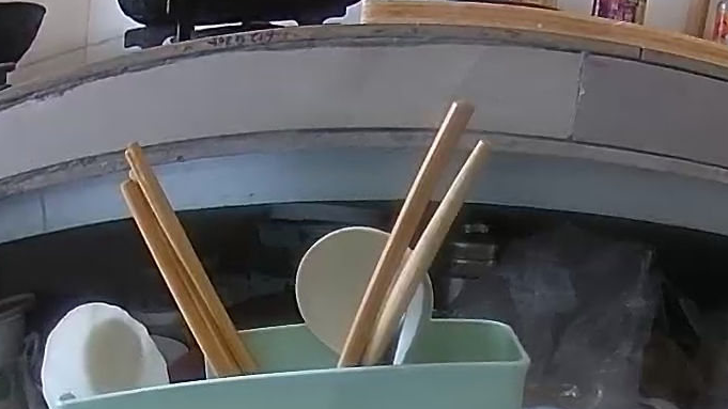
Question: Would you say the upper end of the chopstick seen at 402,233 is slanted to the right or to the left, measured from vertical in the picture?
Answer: right

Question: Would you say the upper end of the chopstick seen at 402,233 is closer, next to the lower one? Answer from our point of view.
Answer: yes

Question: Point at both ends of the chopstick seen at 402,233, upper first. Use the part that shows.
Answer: 466,101 and 347,369

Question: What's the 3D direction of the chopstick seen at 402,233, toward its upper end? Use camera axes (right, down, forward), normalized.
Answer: [0.34, -0.91, -0.24]

